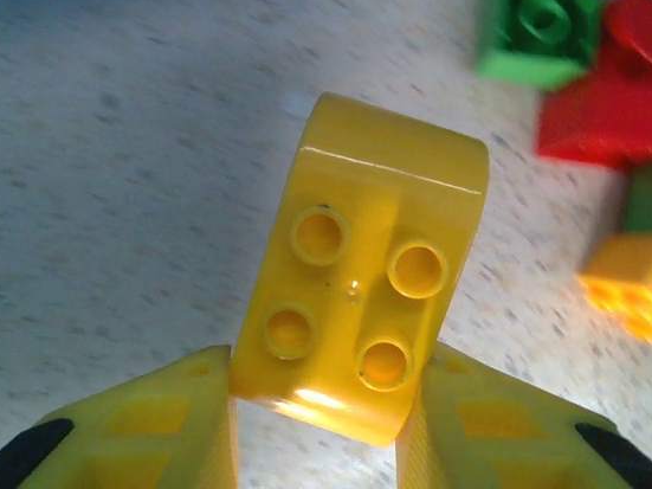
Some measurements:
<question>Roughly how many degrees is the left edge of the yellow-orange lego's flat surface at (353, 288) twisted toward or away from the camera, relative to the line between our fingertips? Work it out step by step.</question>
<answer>Normal (right, down, forward): [-0.02, 0.06, -1.00]
Line between the fingertips: [1.00, 0.00, 0.01]
Result: Away by 2 deg</answer>
